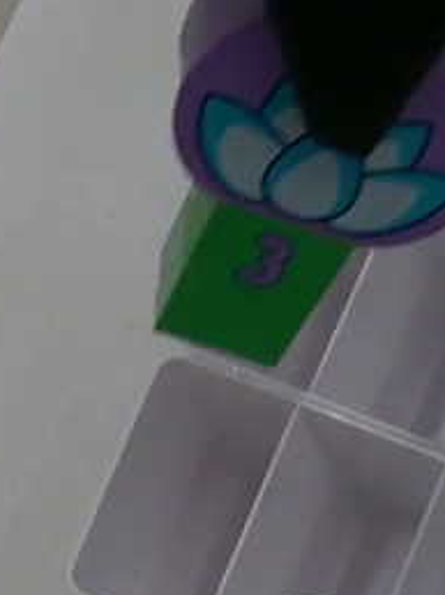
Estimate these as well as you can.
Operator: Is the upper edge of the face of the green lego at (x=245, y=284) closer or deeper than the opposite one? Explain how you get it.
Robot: Normal (right, down, forward): (0.00, 0.67, -0.74)
Result: Closer
